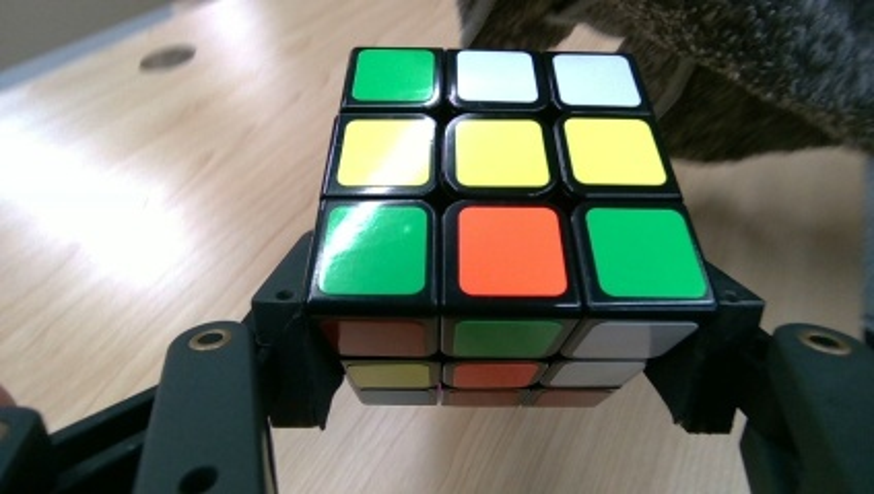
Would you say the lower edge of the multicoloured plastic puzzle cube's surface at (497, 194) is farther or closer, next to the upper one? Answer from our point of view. closer
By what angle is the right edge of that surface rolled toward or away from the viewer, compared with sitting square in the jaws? 0°
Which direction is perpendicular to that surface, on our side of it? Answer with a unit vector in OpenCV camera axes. x=0.00, y=-0.50, z=-0.87
